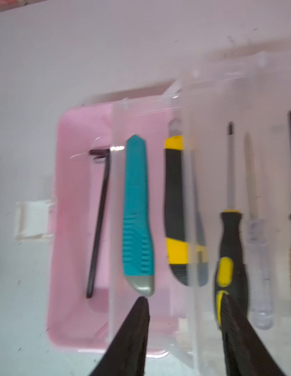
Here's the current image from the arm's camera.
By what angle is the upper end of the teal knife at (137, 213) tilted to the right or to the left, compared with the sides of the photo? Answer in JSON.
{"direction": "left", "degrees": 1}
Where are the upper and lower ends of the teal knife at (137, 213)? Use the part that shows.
(135, 134) and (138, 297)
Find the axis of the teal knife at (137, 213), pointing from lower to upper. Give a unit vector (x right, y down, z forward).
x=-0.03, y=-0.97, z=0.23
